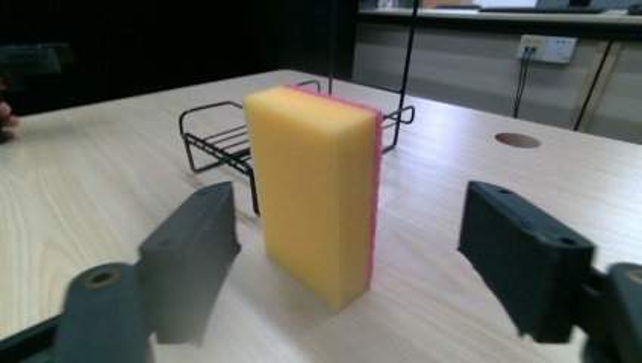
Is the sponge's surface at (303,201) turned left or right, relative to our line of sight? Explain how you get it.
Normal (right, down, forward): x=-0.72, y=0.38, z=-0.58
Result: Left
